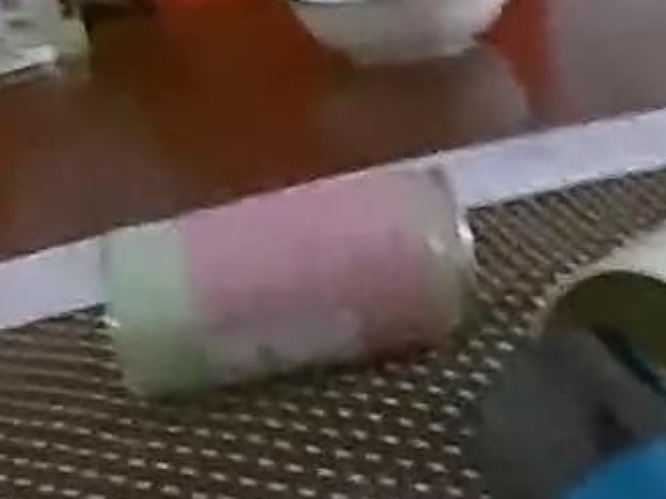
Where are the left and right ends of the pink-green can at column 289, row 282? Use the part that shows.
column 105, row 321 and column 474, row 247
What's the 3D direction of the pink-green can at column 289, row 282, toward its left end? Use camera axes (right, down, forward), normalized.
[-0.98, 0.19, -0.08]
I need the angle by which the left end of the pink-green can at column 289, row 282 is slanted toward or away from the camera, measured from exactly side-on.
2° toward
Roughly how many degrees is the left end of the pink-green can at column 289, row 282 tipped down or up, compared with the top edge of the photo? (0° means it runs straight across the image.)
11° down
